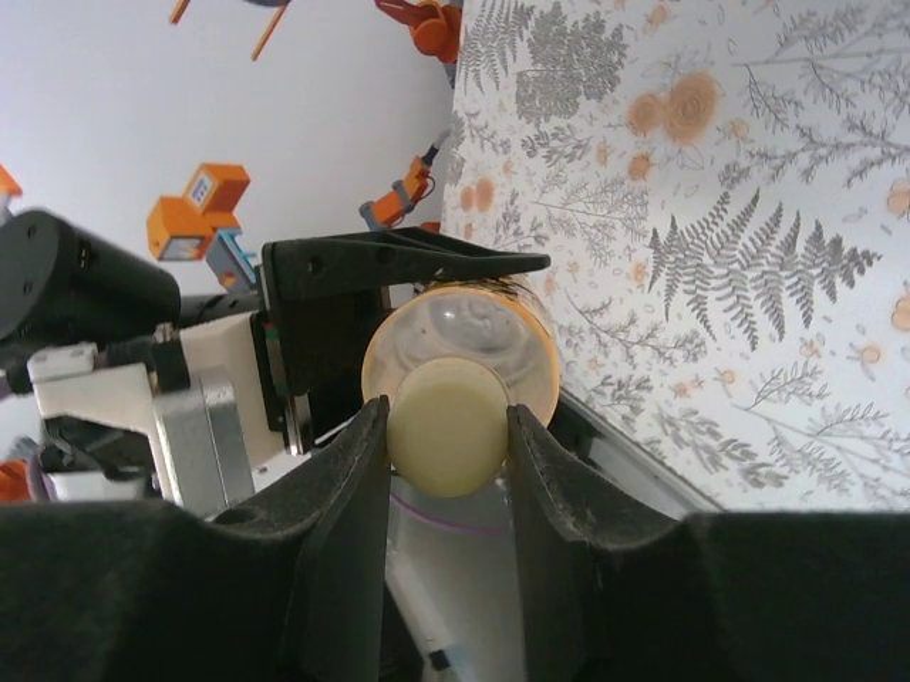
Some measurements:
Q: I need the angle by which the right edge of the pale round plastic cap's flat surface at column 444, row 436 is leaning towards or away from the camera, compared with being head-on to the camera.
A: Away by 2 deg
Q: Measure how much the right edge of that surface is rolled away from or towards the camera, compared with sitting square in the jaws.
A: Away by 3 deg
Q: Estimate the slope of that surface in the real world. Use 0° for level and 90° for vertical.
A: 65 deg
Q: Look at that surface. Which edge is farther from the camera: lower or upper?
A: Lower
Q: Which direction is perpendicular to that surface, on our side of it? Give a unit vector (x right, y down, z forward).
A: x=0.05, y=0.19, z=-0.98
